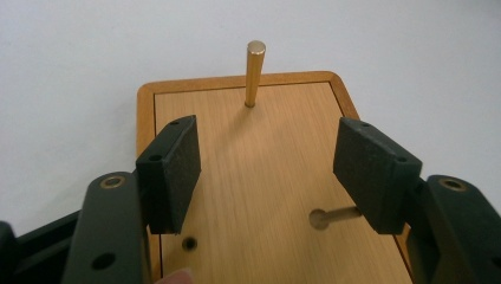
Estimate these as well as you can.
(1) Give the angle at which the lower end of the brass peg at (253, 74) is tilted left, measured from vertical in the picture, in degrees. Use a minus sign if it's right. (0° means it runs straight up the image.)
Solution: 7
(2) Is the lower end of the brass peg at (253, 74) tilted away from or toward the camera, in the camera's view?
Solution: away from the camera
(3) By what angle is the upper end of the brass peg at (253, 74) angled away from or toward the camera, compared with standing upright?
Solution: 2° toward the camera
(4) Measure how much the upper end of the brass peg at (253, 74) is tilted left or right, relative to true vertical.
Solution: 4° left
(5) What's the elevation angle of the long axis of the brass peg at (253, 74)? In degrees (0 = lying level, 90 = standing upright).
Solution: 86°
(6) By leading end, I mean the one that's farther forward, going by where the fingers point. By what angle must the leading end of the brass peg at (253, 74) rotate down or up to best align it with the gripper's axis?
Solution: turn it 44° up
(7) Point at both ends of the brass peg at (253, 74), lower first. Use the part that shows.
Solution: (249, 107) and (257, 40)
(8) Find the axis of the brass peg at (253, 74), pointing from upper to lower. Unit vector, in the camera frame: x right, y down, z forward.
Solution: (-0.07, 0.44, 0.89)
